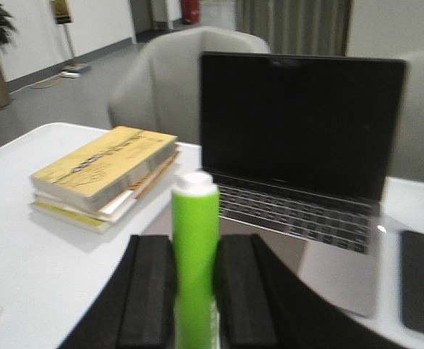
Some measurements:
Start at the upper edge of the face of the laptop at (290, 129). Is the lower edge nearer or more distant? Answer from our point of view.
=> More distant
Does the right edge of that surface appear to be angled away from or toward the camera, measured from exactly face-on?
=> Toward
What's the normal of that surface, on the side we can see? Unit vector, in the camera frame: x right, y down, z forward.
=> x=-0.40, y=0.37, z=-0.84
